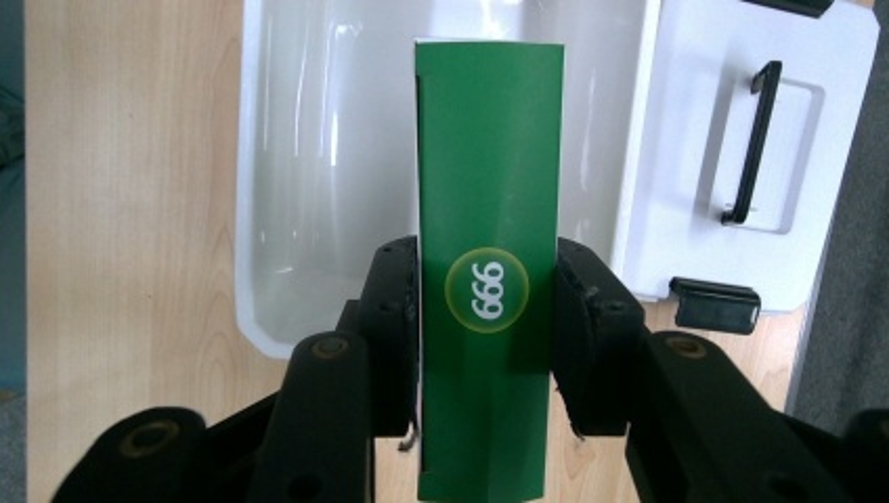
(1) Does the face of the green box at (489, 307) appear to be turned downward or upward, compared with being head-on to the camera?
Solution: downward
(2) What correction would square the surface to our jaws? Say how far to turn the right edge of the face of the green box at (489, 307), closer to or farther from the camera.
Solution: turn it closer to the camera by 1°
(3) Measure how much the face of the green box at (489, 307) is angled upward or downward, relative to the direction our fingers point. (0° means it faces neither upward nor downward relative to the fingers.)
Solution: upward by 8°
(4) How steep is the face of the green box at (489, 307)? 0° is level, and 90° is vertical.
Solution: 5°
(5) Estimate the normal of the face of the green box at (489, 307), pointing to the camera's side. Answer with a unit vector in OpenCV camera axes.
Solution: [0.03, 0.17, -0.98]
